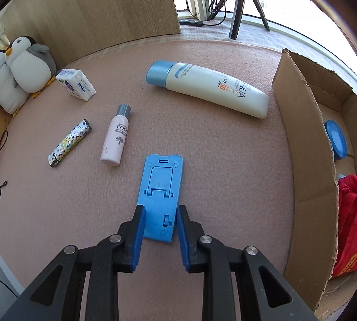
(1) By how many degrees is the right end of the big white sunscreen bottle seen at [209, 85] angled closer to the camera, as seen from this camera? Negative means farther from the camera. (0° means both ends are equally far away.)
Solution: 14
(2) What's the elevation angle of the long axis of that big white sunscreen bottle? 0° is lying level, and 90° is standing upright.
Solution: 2°
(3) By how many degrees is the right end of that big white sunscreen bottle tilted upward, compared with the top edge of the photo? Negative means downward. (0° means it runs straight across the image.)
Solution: -18
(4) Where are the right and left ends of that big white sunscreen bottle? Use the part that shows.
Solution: [268, 110] and [146, 71]
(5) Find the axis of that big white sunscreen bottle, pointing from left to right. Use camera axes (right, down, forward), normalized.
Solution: (0.88, 0.41, -0.23)
